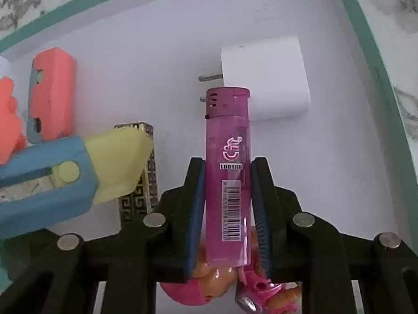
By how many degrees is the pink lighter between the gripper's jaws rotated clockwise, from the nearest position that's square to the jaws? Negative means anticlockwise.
0
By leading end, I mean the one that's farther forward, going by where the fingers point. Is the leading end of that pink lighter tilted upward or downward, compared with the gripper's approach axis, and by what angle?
up by 59 deg
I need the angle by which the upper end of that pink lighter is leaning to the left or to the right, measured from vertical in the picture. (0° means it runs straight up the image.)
0 deg
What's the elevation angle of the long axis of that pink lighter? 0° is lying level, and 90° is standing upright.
0 deg
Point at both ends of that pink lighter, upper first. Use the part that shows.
[228, 87] and [228, 266]
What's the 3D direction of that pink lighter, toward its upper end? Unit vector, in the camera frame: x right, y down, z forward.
(0.01, -1.00, 0.05)
